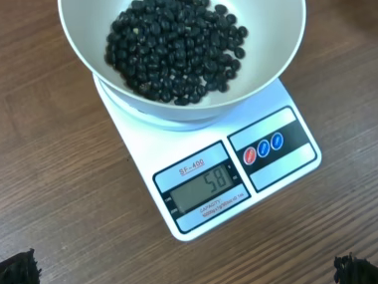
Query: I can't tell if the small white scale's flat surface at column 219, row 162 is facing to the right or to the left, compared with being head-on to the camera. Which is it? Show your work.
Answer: Normal (right, down, forward): [0.12, -0.20, -0.97]
Result: right
